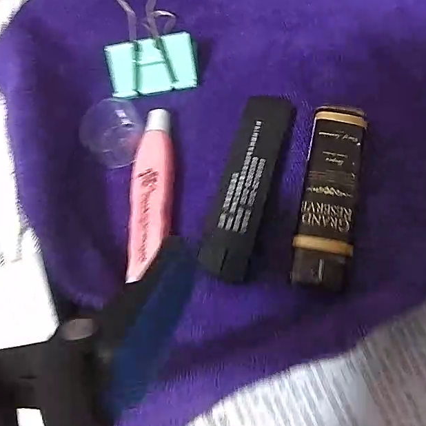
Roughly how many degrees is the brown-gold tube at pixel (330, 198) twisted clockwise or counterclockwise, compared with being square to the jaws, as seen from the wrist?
11° clockwise
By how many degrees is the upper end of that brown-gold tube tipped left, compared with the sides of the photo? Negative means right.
-9
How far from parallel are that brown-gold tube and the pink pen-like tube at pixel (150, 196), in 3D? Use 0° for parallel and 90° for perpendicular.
11°
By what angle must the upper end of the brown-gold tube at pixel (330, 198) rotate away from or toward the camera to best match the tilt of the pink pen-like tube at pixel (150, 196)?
0°
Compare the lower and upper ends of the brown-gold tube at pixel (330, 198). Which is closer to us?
the lower end
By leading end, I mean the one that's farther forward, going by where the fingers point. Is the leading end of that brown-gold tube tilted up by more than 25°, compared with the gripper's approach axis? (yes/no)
yes
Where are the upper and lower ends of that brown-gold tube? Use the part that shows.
(343, 107) and (316, 288)
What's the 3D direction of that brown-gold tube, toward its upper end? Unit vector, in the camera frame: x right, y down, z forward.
(0.24, -0.94, 0.24)
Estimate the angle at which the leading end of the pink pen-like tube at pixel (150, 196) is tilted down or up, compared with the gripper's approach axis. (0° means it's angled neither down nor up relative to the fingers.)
46° up
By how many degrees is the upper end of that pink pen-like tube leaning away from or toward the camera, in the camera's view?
19° away from the camera
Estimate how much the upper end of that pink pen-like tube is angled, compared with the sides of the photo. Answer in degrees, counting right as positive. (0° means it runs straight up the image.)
7
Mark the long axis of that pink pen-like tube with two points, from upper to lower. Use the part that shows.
(163, 109) and (142, 284)
